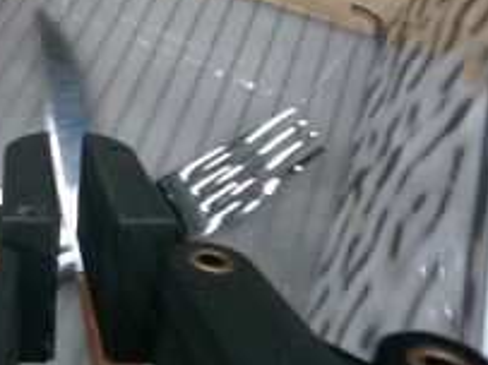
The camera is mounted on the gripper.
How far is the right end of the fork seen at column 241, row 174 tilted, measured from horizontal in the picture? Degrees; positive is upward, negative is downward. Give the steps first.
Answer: Ends: right column 314, row 130; left column 174, row 215
Result: 32
